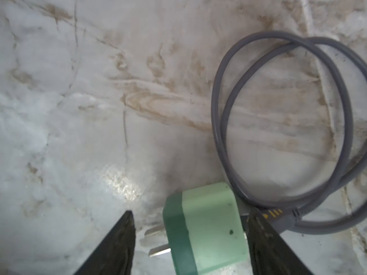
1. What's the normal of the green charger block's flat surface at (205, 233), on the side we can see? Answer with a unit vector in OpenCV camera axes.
(0.10, 0.11, -0.99)
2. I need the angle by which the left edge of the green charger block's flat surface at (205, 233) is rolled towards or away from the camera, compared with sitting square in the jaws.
Towards by 8°
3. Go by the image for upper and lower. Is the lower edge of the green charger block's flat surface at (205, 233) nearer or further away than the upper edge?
Further away
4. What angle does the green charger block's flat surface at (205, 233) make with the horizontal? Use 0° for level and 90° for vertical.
6°
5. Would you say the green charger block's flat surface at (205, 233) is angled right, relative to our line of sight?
Yes
